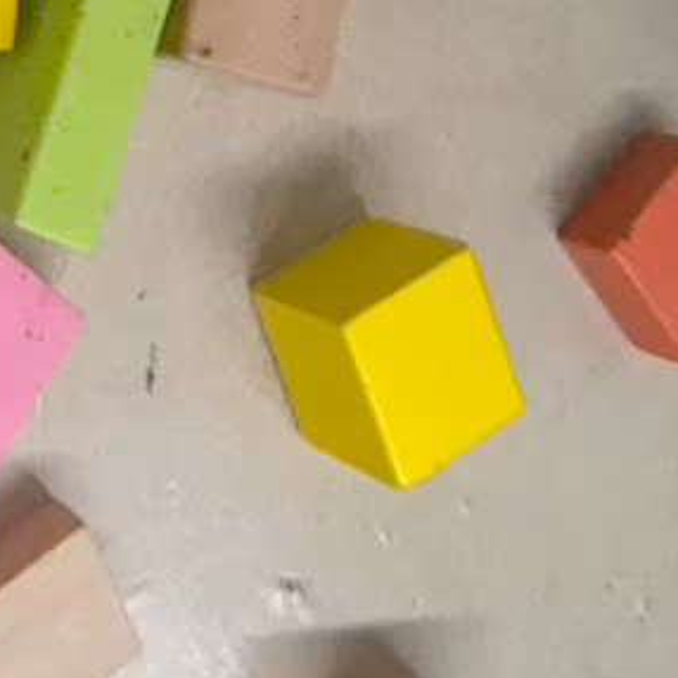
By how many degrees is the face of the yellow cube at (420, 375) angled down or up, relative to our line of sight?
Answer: 14 deg down
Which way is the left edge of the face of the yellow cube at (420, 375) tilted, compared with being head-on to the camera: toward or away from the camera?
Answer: toward the camera
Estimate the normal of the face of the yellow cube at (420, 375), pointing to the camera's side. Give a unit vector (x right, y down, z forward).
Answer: x=0.53, y=0.19, z=-0.83
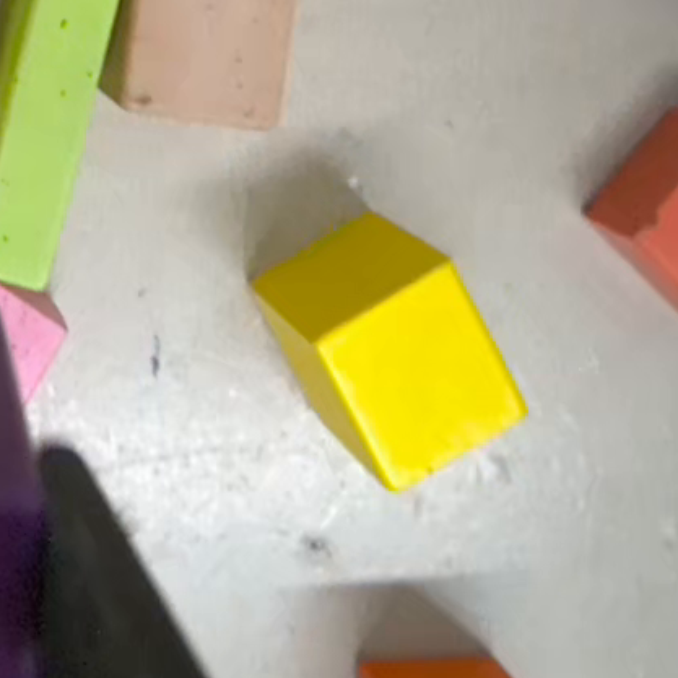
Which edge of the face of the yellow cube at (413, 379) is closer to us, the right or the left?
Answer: the left edge
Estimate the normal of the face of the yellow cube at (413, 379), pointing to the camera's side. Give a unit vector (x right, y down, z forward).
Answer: x=0.38, y=0.35, z=-0.85
